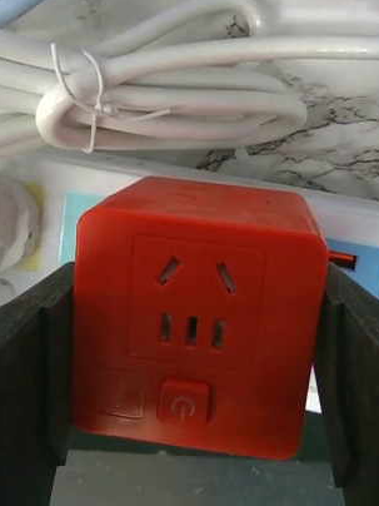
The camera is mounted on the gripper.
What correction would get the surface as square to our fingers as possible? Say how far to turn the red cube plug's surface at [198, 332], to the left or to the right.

turn it right by 3 degrees

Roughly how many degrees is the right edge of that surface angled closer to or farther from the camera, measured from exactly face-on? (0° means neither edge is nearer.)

closer by 5 degrees

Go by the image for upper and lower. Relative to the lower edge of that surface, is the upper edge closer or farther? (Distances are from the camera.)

closer

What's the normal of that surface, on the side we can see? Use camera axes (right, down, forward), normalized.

(-0.10, 0.27, -0.96)

